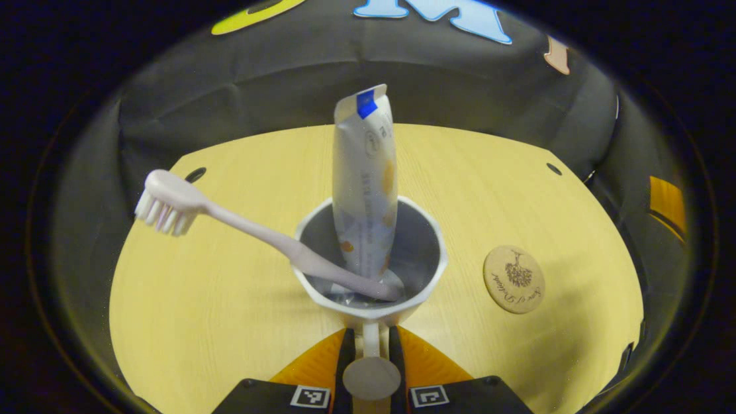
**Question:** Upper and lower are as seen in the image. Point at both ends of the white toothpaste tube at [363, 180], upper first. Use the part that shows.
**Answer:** [364, 84] and [364, 279]

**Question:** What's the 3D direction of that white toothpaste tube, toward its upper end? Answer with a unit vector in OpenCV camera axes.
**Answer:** x=0.01, y=-0.88, z=-0.48

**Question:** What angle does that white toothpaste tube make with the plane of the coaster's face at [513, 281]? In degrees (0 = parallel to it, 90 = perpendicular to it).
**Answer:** 72 deg

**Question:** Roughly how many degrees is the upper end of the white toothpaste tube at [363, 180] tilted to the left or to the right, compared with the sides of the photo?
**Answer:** 0 deg

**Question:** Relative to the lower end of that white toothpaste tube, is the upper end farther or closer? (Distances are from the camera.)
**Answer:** Closer

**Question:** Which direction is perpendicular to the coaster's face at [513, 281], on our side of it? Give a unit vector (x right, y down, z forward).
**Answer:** x=0.04, y=-0.68, z=-0.73

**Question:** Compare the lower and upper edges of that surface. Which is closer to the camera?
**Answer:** The lower edge

